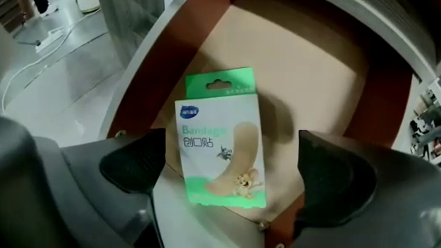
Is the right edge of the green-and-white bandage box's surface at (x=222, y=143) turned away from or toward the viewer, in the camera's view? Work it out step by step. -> Normal (right, down, forward): [-0.19, 0.23, -0.96]
Result: toward
